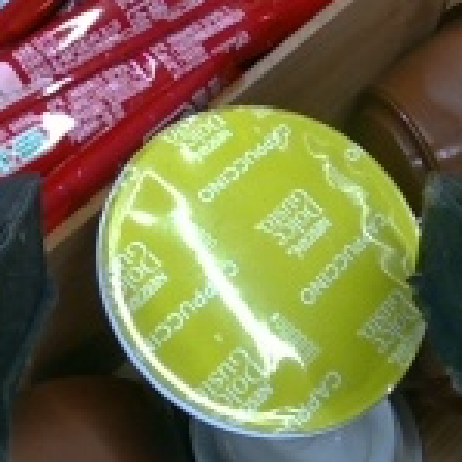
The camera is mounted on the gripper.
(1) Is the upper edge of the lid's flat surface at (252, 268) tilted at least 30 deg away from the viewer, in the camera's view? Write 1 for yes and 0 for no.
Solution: 0
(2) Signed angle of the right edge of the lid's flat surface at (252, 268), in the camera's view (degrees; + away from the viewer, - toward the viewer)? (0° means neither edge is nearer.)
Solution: 4
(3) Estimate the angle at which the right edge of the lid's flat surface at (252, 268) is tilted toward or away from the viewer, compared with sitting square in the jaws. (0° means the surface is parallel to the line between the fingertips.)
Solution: Toward by 3 deg
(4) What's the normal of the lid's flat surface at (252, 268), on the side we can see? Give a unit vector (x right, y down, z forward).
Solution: x=0.04, y=-0.36, z=-0.93
